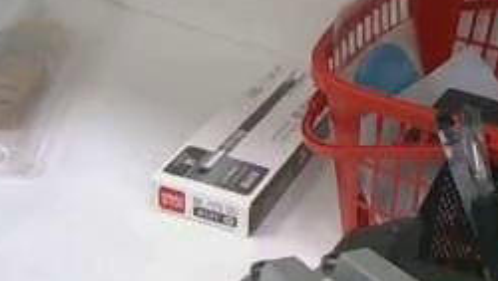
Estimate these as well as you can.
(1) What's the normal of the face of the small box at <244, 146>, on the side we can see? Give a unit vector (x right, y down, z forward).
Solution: (0.03, -0.81, -0.59)
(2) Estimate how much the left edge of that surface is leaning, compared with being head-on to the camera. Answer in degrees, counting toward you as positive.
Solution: 2
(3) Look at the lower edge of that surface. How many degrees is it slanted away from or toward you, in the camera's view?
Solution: Toward by 54°
